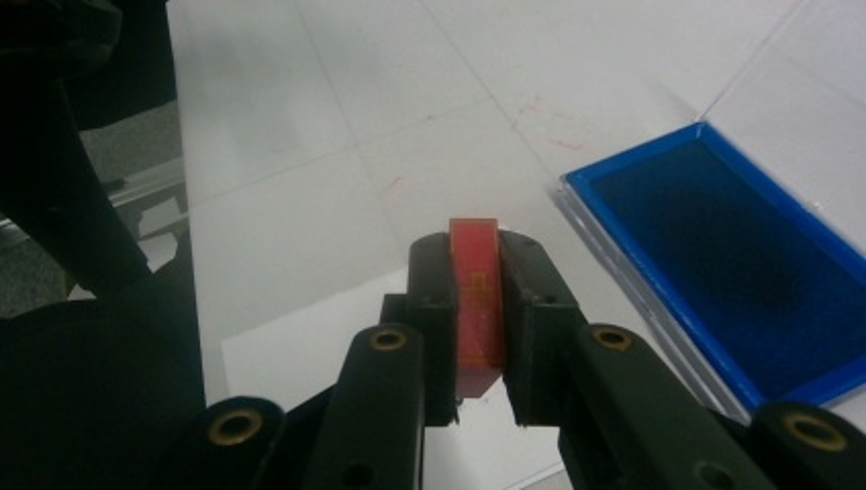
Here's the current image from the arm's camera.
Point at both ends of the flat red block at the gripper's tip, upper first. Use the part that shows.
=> <473, 218> and <483, 397>
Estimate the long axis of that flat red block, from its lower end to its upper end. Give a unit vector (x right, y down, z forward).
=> x=0.00, y=-0.88, z=0.47
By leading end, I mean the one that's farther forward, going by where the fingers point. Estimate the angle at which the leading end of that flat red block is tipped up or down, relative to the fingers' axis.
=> up by 44 deg
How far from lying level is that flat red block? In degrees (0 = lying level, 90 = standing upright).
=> 4 deg
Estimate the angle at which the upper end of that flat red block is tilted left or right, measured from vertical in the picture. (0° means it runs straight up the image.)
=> left by 3 deg
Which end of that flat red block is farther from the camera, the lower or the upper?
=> upper
